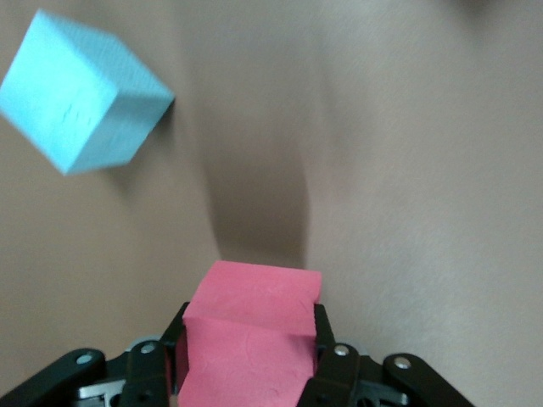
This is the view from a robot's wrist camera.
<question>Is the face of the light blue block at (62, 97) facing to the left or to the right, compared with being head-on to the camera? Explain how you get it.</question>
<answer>Normal (right, down, forward): [-0.20, 0.25, -0.95]
Result: to the left</answer>
